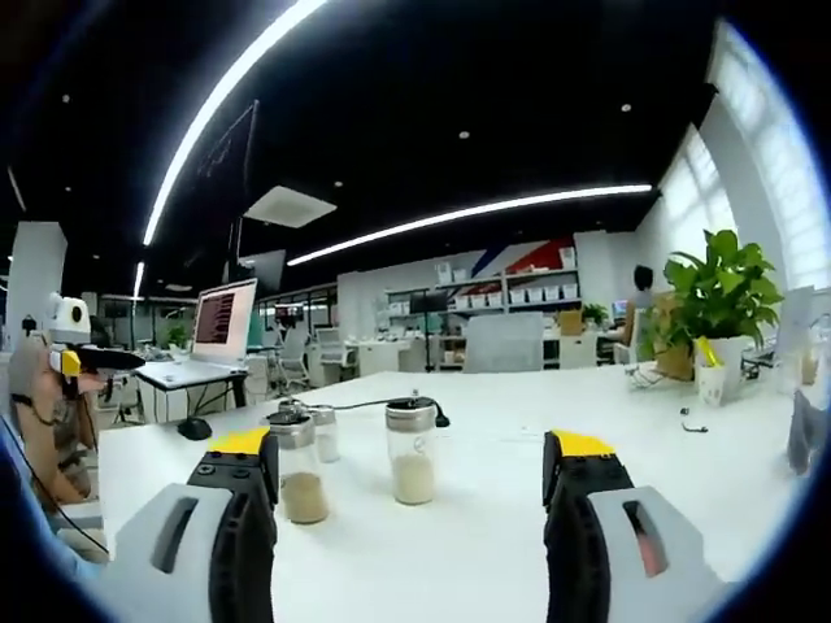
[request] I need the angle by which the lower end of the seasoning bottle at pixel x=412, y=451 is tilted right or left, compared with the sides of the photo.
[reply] 1° right
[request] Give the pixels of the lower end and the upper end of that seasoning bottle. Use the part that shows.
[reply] x=413, y=504 and x=411, y=397
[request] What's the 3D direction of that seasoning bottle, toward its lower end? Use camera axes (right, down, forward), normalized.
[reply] [0.02, 1.00, -0.06]
